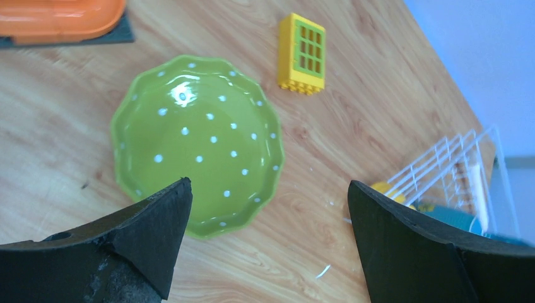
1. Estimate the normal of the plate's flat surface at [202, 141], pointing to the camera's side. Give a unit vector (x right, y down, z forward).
[0.59, -0.08, -0.80]
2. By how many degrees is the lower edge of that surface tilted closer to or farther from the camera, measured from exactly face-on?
Closer to the camera by 7 degrees
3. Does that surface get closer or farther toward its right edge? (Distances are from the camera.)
Farther
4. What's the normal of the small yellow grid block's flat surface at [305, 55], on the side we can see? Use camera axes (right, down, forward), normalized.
[0.53, -0.04, -0.85]
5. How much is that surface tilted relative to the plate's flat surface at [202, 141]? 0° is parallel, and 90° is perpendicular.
4 degrees
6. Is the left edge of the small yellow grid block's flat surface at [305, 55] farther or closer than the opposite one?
Closer
